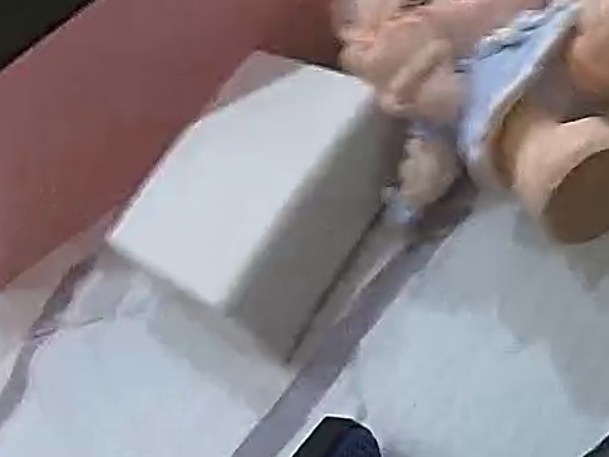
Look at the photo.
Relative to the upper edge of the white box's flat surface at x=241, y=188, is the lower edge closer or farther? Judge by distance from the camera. closer
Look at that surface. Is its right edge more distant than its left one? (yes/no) no
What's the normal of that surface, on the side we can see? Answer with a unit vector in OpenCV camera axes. x=-0.43, y=-0.54, z=-0.73
